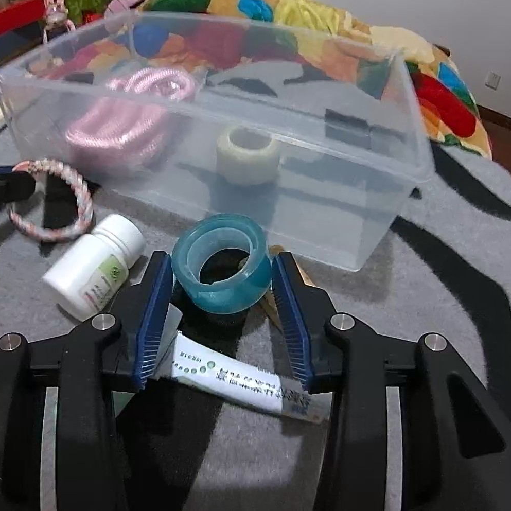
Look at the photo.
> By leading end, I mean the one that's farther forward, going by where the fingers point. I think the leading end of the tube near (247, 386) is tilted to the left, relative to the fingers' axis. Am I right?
yes
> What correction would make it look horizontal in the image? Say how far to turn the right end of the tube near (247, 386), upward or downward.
turn it 21° up
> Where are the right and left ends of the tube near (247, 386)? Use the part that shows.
(330, 413) and (167, 351)
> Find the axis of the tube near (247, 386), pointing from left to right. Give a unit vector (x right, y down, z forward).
x=0.93, y=0.33, z=-0.17
